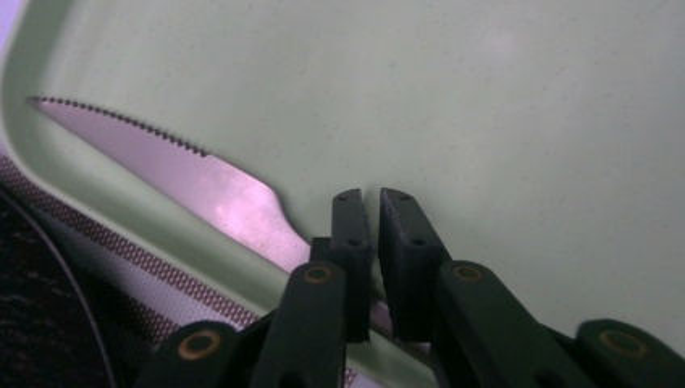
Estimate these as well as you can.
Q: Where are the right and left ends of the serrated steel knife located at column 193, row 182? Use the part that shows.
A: column 312, row 252 and column 37, row 89
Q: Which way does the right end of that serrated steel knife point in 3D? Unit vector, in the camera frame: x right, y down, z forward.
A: x=0.87, y=0.48, z=-0.14
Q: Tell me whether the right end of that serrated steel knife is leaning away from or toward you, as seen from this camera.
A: Toward
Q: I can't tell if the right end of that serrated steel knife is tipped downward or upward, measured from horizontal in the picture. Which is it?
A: Down
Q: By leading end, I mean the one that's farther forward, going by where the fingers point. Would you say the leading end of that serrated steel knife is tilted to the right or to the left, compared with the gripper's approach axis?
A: Left
